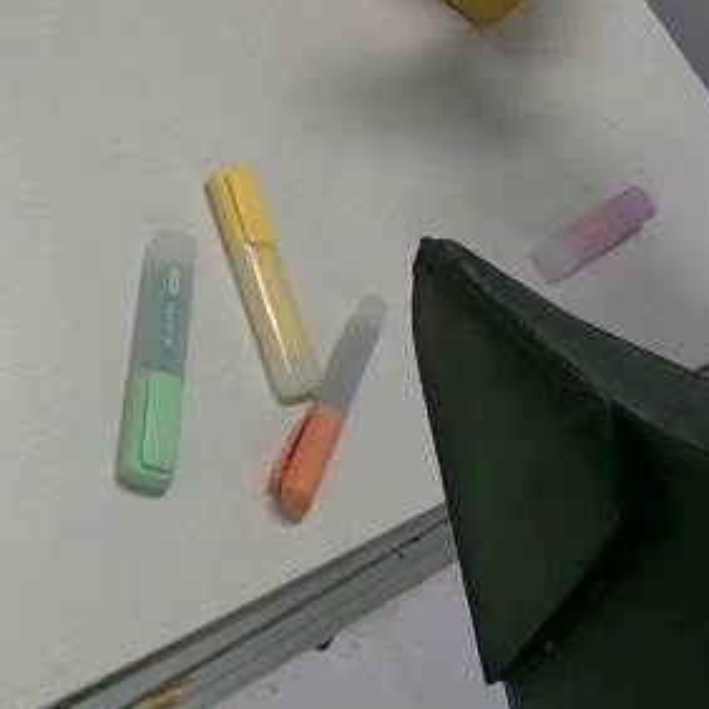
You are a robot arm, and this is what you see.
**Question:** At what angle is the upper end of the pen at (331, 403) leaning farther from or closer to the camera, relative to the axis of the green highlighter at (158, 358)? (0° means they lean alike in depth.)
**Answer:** Farther by 14°

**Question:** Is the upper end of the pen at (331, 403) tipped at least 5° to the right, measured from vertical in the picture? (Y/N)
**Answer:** Y

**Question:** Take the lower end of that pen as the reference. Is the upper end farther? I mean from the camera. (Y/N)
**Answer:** Y

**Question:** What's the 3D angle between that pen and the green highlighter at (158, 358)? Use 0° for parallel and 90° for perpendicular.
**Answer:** 24°

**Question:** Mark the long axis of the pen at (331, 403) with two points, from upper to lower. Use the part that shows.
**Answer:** (379, 296) and (281, 513)

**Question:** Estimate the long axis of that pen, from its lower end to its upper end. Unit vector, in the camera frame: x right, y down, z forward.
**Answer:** [0.31, -0.68, 0.66]

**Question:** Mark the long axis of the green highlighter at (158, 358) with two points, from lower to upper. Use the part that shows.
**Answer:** (141, 493) and (173, 230)

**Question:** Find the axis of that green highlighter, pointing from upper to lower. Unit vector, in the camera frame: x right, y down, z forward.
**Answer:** [0.00, 0.89, -0.46]

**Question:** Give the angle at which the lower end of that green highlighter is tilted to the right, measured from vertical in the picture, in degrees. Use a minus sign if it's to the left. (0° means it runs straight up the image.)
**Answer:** -7

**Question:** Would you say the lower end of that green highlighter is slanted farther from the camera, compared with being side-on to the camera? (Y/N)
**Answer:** N

